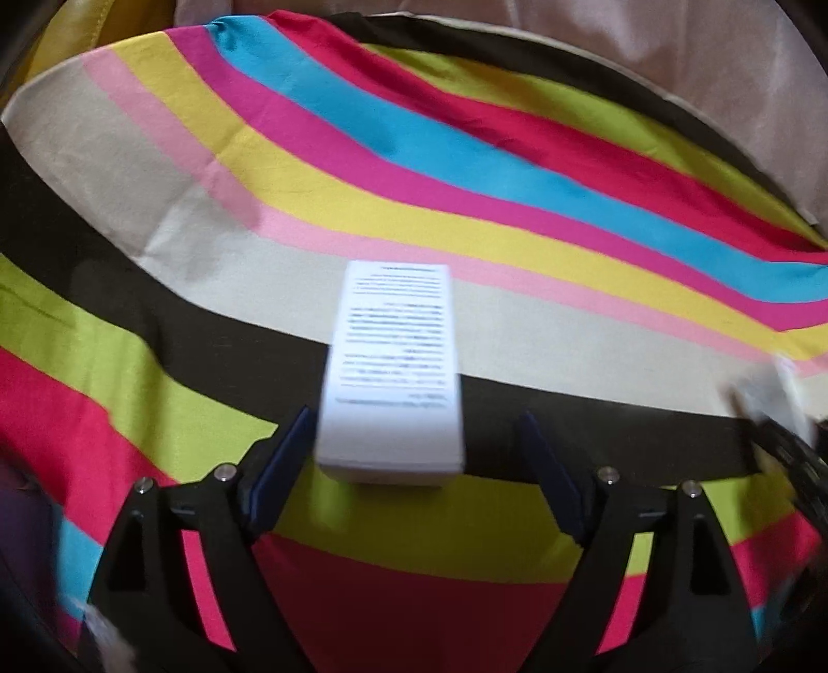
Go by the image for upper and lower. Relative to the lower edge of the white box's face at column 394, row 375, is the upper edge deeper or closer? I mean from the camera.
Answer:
Deeper
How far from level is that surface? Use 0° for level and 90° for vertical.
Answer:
4 degrees
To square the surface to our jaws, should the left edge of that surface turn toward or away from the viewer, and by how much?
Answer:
Turn it away from the viewer by 2 degrees
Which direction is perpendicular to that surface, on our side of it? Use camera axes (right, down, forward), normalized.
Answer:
[0.04, -0.54, -0.84]
